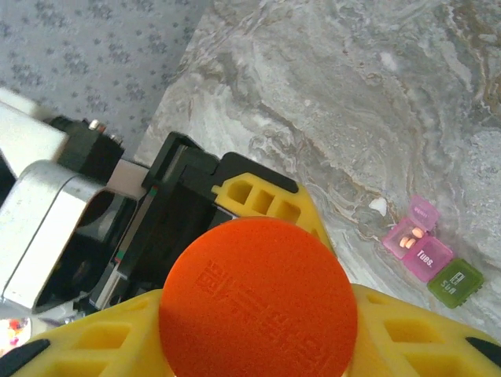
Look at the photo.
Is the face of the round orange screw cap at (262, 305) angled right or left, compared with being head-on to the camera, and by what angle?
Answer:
0°
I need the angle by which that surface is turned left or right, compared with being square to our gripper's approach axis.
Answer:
left by 2°
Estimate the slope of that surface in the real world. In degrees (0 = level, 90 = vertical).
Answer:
37°
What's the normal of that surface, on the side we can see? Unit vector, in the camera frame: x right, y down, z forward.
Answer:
(-0.04, -0.11, -0.99)
